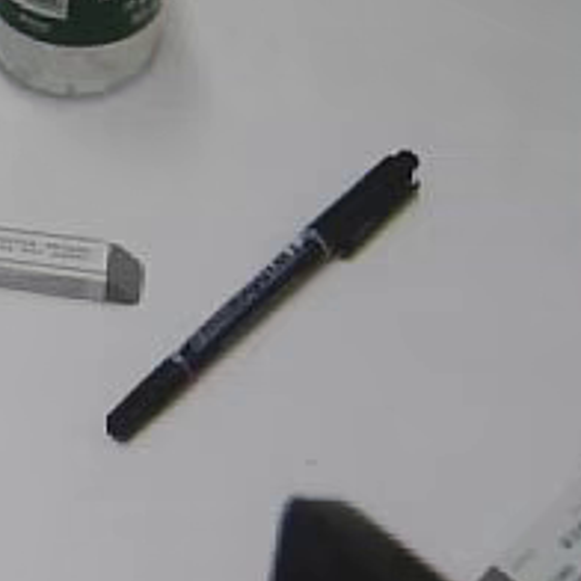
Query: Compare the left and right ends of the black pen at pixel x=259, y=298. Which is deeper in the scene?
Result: Right
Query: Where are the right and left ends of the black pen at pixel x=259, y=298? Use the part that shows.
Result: x=418, y=160 and x=108, y=431
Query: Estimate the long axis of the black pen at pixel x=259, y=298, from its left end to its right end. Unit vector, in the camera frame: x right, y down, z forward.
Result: [0.61, -0.56, 0.55]
